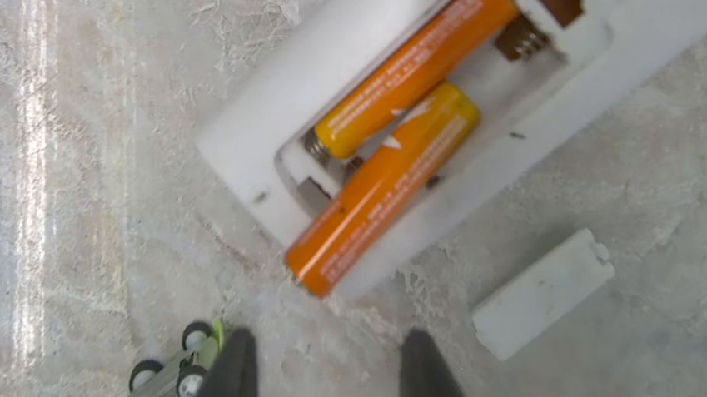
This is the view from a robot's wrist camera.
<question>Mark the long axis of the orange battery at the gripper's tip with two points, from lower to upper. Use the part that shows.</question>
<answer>(302,282) and (463,93)</answer>
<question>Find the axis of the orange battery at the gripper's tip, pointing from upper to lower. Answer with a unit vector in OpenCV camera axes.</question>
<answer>x=-0.66, y=0.71, z=0.25</answer>
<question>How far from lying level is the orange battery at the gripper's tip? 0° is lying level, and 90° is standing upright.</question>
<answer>10 degrees</answer>
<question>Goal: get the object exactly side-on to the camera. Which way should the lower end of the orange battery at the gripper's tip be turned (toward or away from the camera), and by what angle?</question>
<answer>turn it toward the camera by 12 degrees</answer>
